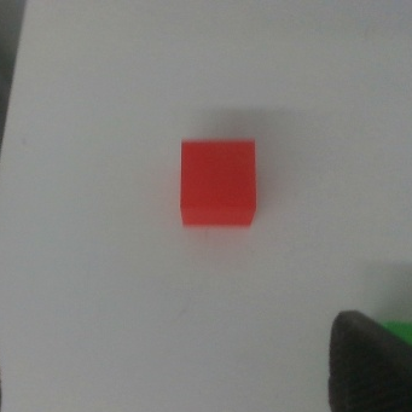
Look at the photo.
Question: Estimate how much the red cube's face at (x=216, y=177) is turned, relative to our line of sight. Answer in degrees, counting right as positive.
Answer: 1

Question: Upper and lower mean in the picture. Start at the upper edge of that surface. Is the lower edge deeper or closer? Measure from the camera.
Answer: closer

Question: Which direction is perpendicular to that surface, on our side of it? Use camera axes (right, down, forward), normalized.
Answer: x=-0.01, y=-0.28, z=-0.96

